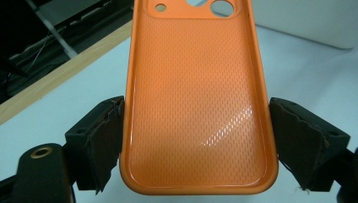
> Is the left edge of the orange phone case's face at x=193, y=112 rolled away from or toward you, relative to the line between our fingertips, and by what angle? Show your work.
Normal (right, down, forward): [-0.03, -0.31, -0.95]
Line between the fingertips: [1.00, 0.00, 0.00]
Result: 2° away from me
